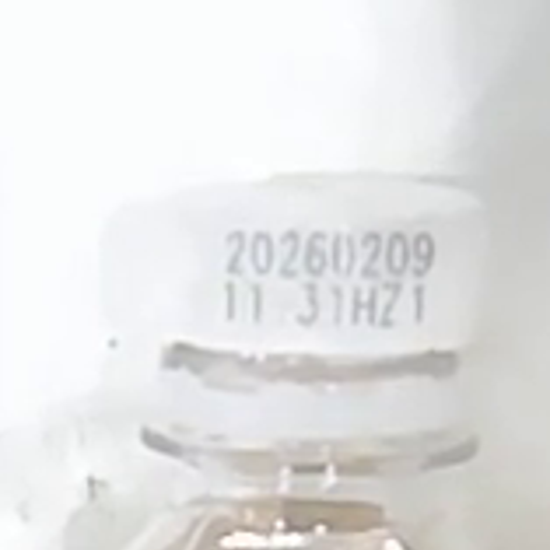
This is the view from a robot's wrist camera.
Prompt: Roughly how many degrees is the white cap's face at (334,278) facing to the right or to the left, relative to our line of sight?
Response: To the left by 8°.

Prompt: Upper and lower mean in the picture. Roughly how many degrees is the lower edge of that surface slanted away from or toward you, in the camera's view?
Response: Away from me by 7°.

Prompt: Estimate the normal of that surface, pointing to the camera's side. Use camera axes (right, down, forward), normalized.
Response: (-0.18, 0.12, -0.98)

